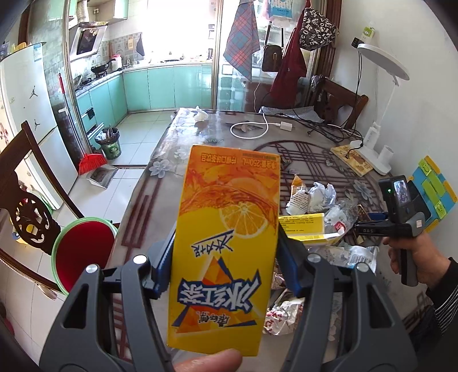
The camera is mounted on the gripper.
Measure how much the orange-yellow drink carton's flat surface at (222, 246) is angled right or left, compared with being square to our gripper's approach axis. Right by 2 deg.
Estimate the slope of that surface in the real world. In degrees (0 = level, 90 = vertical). 27 deg.
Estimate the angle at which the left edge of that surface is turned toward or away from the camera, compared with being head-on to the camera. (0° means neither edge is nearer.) Toward the camera by 1 deg.
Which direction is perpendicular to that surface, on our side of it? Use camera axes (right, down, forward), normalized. [0.04, -0.29, -0.96]
